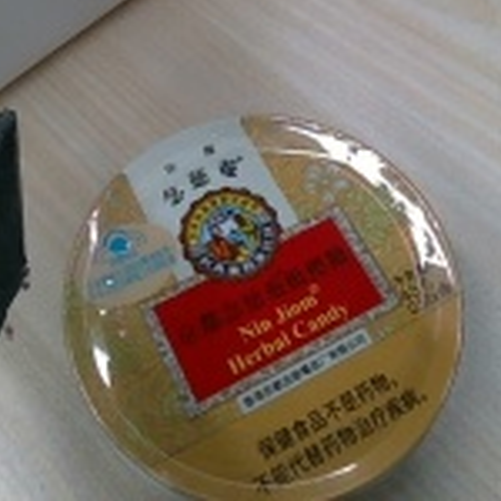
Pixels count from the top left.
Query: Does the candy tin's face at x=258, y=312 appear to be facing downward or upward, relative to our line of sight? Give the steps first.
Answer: Normal (right, down, forward): x=-0.01, y=-0.33, z=-0.94
Result: up
